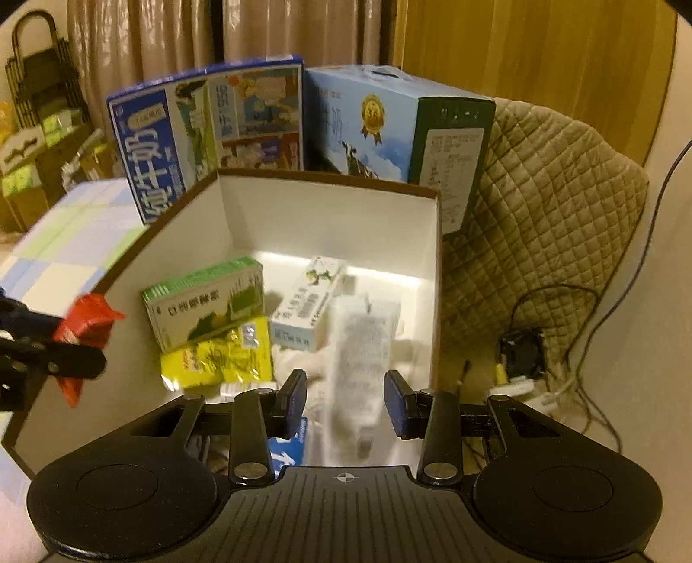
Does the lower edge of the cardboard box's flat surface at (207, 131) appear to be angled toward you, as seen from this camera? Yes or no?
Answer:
no
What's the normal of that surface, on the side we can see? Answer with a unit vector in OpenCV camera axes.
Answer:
(0.21, 0.69, -0.69)
